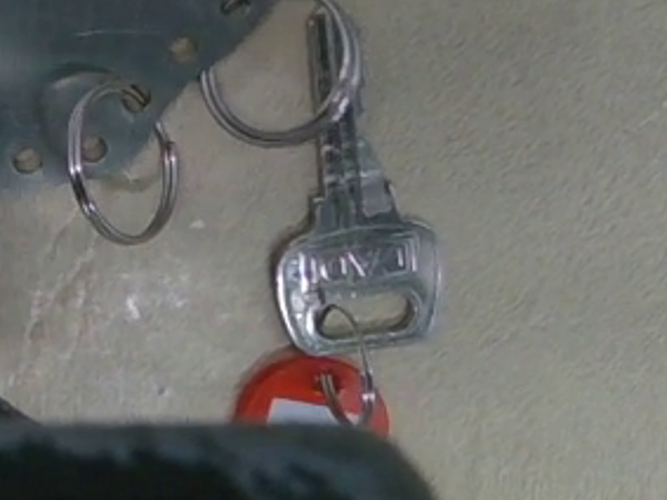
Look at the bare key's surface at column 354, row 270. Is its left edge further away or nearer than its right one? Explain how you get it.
Normal (right, down, forward): (0.38, 0.31, -0.87)
Result: Nearer
